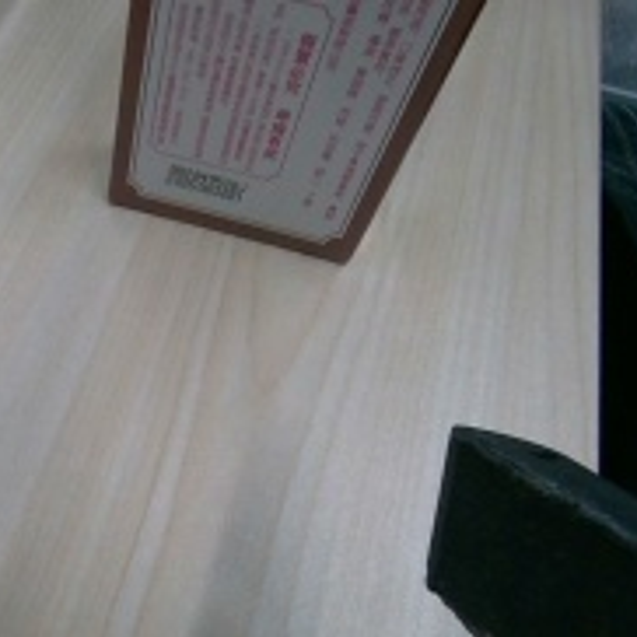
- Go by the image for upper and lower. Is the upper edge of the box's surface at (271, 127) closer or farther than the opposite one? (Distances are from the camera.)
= closer
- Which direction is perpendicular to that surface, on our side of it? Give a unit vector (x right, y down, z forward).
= (-0.08, 0.71, -0.70)
